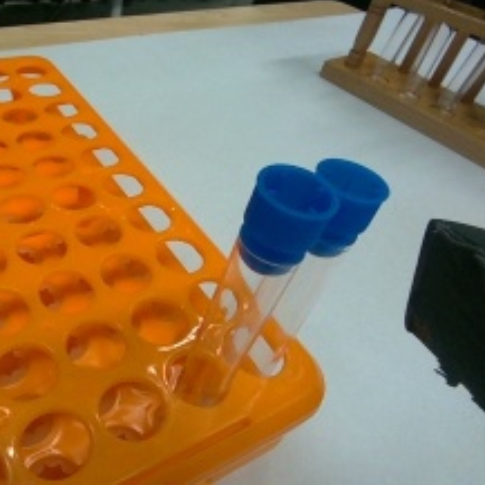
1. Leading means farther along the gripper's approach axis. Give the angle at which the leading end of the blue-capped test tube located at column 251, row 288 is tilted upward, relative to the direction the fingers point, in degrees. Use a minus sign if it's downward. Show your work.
Ends: lower column 191, row 404; upper column 309, row 172
Axis, upper to lower (right, down, forward): [-0.28, 0.66, 0.70]
Fingers: [-0.22, -0.35, 0.91]
Result: -62
